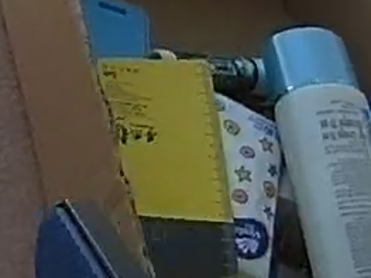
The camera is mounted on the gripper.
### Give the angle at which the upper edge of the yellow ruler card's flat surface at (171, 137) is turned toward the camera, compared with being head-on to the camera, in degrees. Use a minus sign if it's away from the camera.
-37

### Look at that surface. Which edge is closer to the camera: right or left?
left

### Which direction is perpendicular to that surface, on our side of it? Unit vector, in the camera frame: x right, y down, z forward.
(0.39, -0.56, -0.73)

